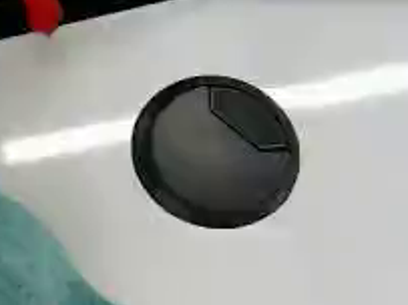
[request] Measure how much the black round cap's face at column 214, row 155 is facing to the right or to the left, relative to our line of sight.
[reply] 31° right.
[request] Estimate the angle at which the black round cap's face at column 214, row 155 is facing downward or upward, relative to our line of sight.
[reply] 20° up.
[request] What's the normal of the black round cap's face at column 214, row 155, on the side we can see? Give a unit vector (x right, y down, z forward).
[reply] (0.48, -0.31, -0.82)
